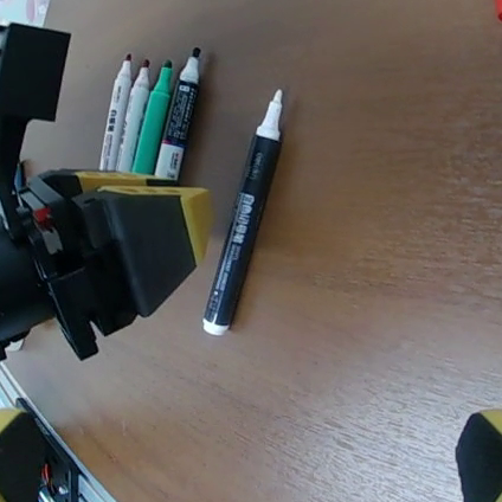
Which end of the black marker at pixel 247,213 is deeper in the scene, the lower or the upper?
Lower.

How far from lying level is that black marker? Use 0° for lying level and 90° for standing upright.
0°.

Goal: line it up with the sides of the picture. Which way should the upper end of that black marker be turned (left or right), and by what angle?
Turn it left by 15°.

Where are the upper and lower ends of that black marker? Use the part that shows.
280,90 and 214,335

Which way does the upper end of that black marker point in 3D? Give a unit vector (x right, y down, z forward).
[0.26, -0.94, -0.20]

